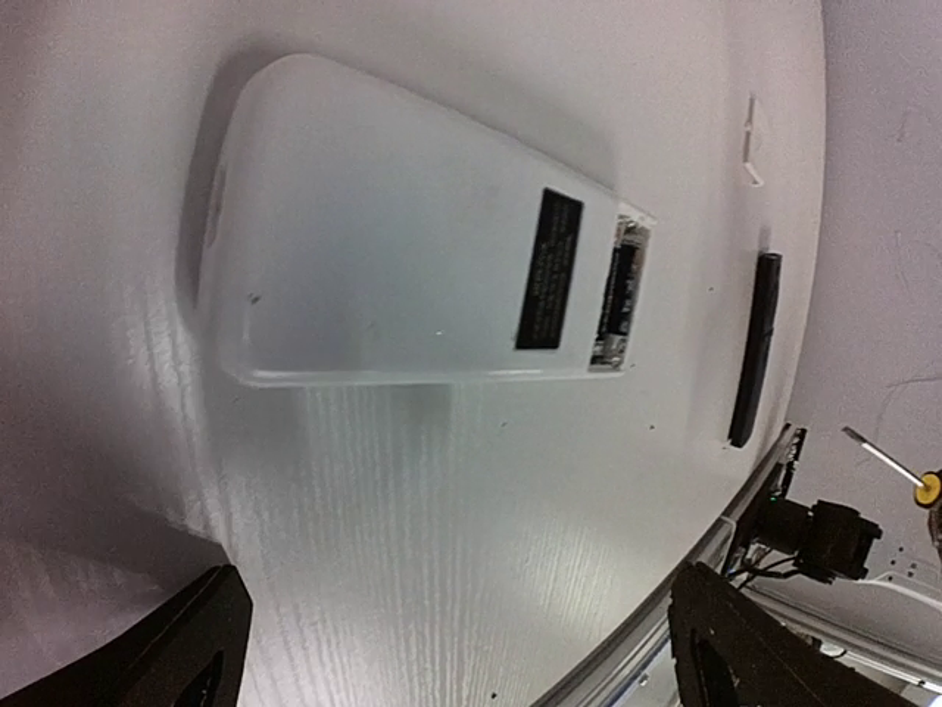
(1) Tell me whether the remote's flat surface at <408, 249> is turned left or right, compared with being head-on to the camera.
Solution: right
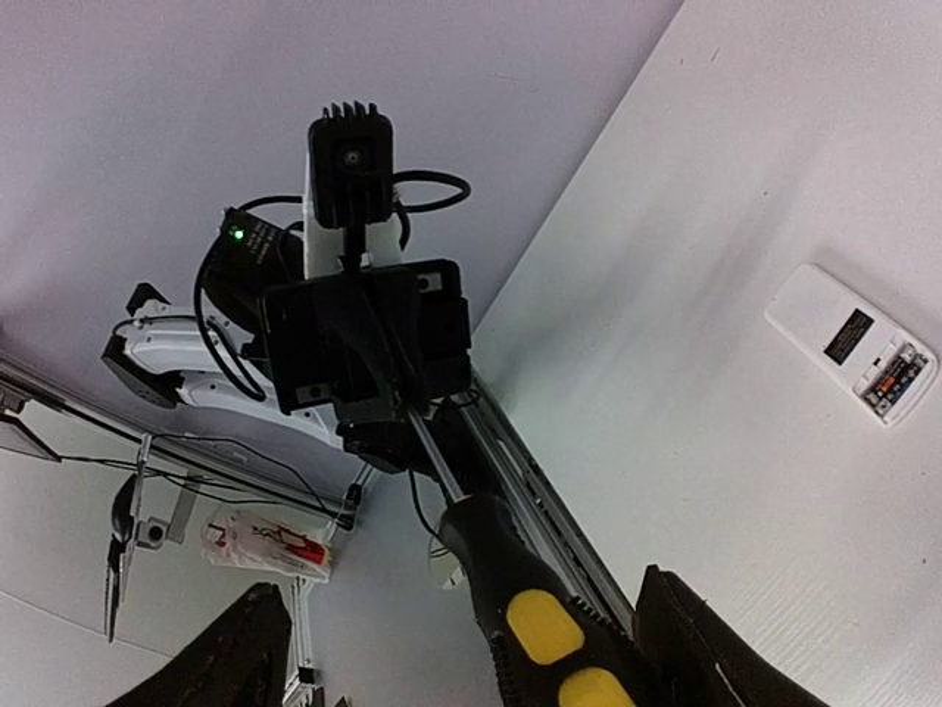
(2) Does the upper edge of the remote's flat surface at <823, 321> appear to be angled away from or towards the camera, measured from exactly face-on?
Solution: away
